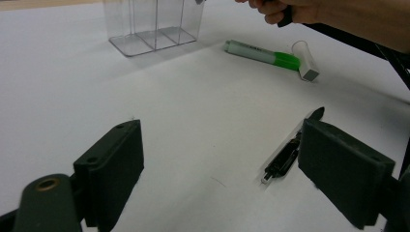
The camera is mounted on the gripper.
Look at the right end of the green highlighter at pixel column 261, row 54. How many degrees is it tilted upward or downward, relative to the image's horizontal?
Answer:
14 degrees downward
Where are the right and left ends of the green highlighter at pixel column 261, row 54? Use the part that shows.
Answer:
column 300, row 64 and column 224, row 45
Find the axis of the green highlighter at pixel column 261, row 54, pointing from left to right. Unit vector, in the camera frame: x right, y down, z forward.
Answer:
(0.97, 0.23, 0.02)
